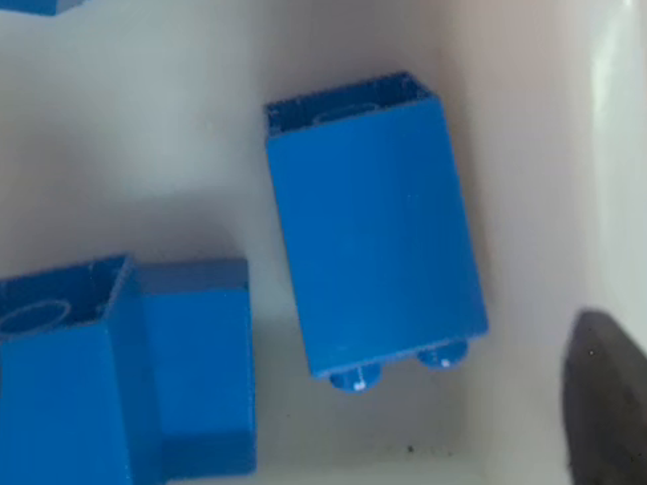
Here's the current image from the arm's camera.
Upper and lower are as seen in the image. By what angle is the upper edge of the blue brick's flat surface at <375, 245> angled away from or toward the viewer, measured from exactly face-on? toward the viewer by 15 deg
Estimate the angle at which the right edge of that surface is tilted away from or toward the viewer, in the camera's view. away from the viewer by 8 deg
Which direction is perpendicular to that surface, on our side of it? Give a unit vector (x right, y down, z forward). (0.07, 0.25, -0.96)
